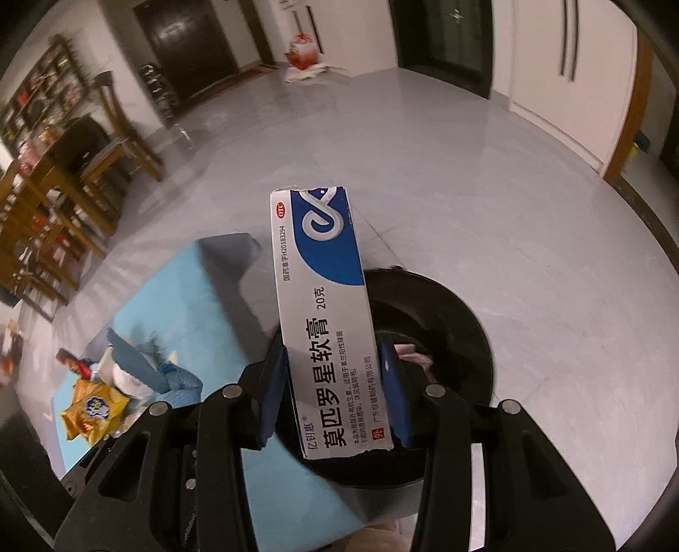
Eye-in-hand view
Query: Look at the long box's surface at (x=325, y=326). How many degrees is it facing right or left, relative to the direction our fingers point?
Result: 1° right
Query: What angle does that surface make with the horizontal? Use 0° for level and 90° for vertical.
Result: 20°
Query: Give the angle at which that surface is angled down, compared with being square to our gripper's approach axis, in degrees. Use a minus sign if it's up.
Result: -30
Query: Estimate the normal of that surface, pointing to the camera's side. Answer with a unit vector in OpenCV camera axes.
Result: (0.03, -0.27, -0.96)
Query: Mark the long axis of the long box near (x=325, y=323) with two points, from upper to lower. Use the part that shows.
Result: (x=303, y=185) and (x=351, y=458)
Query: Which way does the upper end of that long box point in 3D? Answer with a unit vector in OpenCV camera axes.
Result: (-0.18, -0.95, 0.26)
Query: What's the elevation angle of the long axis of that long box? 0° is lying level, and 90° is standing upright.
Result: 17°
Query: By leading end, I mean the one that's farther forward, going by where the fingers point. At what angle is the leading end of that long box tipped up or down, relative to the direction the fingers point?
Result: 60° up
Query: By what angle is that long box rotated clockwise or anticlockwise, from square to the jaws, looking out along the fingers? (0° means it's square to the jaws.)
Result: 12° anticlockwise
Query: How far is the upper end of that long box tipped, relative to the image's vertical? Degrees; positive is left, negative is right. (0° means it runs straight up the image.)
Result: 10
